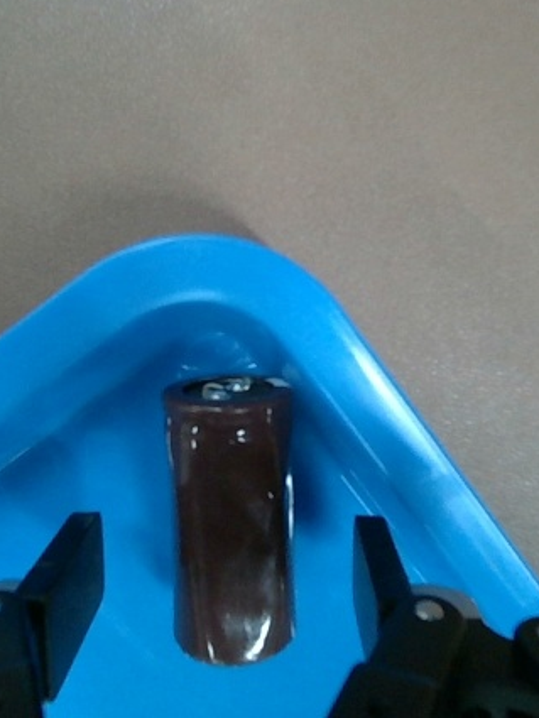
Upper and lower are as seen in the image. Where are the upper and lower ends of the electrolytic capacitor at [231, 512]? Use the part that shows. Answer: [221, 377] and [243, 663]
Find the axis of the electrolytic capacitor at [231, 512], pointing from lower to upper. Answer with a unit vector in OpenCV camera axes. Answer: [-0.06, -0.97, -0.23]
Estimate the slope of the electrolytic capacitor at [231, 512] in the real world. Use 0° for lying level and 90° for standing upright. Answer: 1 degree.
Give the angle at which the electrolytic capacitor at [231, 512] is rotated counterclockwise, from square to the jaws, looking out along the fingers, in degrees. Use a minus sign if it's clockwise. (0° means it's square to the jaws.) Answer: 2
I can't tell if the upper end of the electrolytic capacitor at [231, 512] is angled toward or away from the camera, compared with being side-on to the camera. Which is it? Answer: Toward.
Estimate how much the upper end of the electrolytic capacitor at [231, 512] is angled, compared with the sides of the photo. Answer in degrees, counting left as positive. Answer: 4
